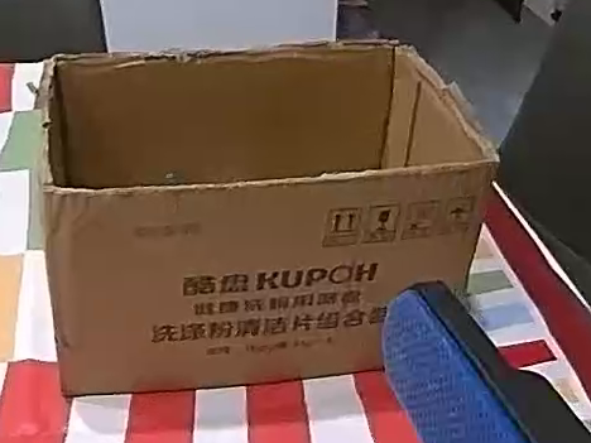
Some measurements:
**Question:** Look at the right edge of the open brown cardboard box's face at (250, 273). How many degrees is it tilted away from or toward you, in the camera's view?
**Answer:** Away from me by 13 degrees.

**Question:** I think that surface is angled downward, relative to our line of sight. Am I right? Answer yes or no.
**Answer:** Yes.

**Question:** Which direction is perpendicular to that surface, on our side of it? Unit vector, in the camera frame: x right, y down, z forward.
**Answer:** [0.22, 0.62, -0.75]

